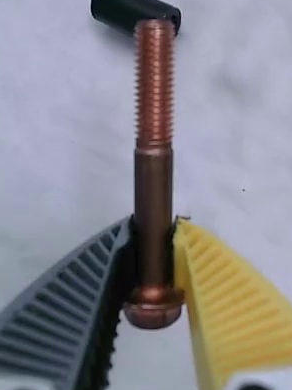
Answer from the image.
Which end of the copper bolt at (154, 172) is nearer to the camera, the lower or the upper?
Upper.
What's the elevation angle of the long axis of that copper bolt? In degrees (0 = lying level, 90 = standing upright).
9°.
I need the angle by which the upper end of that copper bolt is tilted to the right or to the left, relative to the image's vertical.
0°.
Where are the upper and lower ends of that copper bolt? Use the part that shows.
(155, 19) and (153, 328)
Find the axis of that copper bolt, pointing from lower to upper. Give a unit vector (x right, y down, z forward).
x=0.00, y=-0.97, z=-0.24
